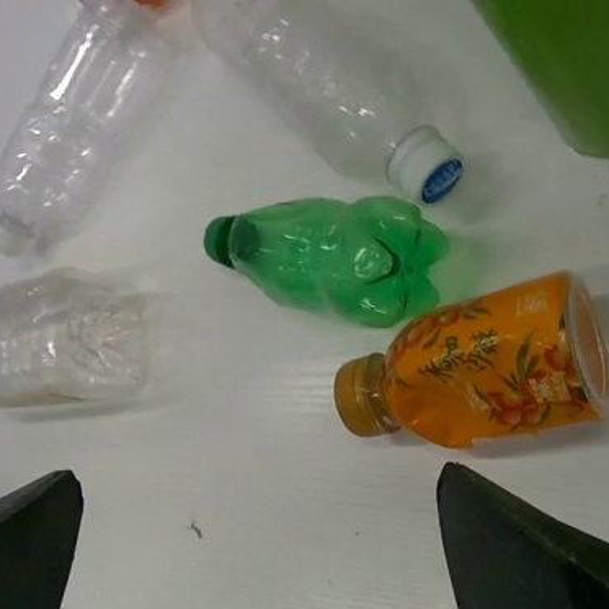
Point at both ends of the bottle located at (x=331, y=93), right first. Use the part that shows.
(x=459, y=180) and (x=193, y=1)
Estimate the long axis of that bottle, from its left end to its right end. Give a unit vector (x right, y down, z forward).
x=0.64, y=0.59, z=-0.50
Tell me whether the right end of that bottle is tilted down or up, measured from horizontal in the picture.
down
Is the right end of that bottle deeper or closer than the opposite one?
closer
